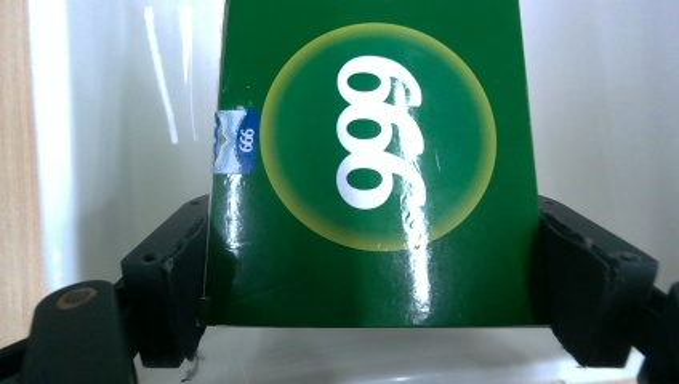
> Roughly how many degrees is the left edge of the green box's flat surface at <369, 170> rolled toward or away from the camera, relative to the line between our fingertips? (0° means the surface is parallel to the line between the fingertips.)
0°.
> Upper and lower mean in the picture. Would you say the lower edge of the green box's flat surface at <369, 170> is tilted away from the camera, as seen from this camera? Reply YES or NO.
NO
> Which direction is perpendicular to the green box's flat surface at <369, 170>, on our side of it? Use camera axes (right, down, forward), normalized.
[0.01, -0.13, -0.99]
